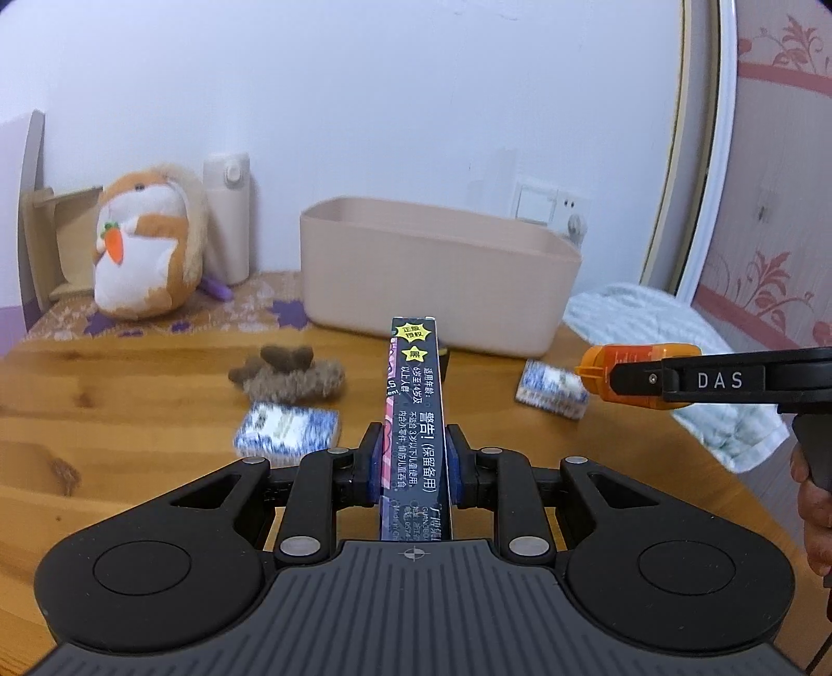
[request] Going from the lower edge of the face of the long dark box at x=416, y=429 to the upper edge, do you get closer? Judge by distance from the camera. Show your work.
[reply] Normal (right, down, forward): x=0.01, y=-0.79, z=-0.61
Result: no
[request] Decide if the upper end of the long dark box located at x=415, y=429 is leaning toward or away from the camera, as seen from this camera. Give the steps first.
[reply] Ends: upper x=414, y=317; lower x=417, y=541
Axis, lower to upper (right, down, forward): x=-0.01, y=-0.61, z=0.79
Result: away
